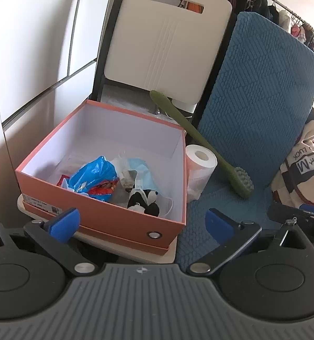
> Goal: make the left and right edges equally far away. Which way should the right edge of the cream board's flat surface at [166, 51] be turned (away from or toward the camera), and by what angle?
Turn it away from the camera by 6°
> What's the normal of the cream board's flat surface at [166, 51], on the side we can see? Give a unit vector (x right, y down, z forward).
[-0.15, 0.56, -0.82]
